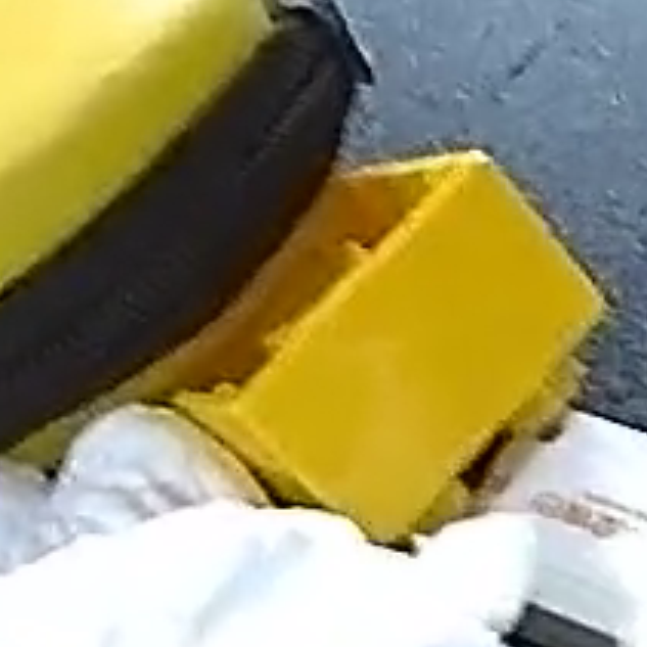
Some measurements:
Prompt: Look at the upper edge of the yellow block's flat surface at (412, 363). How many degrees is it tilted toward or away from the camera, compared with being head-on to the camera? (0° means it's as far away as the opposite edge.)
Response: 3 degrees toward.

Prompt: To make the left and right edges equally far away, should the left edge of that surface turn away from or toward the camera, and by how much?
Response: Turn it 26 degrees away from the camera.

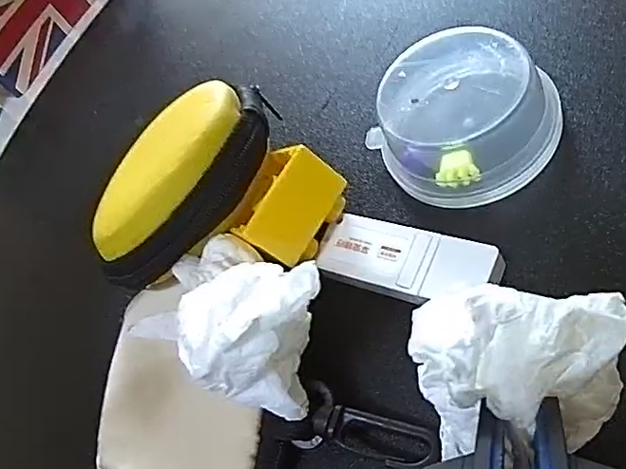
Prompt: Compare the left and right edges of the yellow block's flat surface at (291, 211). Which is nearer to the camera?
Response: Left.

